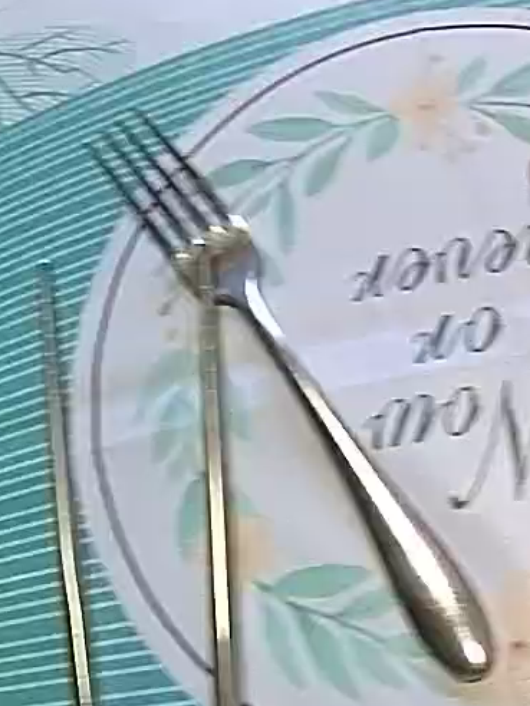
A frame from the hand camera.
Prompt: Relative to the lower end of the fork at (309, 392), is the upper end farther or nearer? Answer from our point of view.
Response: Farther

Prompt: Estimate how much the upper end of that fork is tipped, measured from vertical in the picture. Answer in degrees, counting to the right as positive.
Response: -33

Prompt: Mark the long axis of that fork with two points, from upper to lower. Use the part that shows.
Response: (117, 123) and (481, 678)

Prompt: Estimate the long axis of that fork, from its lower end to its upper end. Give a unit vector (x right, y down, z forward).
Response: x=-0.47, y=-0.74, z=0.48

